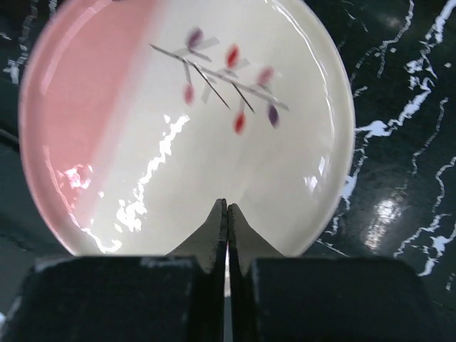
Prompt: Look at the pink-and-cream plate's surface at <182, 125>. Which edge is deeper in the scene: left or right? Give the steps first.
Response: Normal (right, down, forward): (-0.11, 0.10, -0.99)
Result: the left edge

